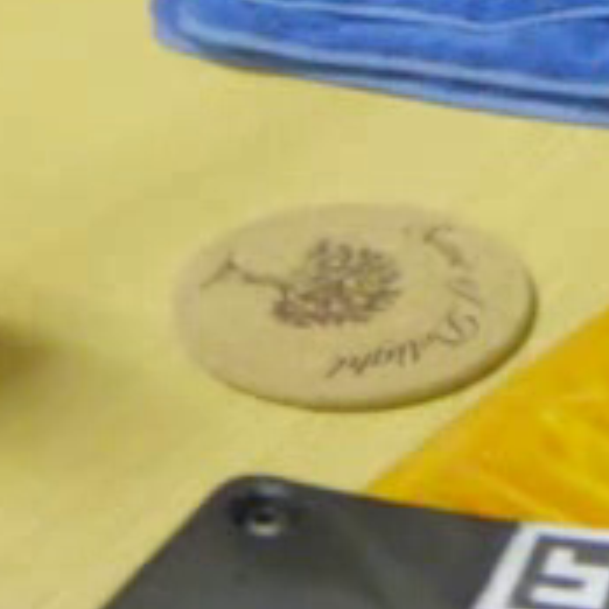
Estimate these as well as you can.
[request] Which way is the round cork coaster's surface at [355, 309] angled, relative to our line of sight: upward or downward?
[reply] up
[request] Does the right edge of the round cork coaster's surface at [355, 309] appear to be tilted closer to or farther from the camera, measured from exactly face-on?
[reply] closer
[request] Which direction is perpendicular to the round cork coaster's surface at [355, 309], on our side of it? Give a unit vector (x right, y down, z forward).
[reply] x=-0.19, y=-0.76, z=-0.62
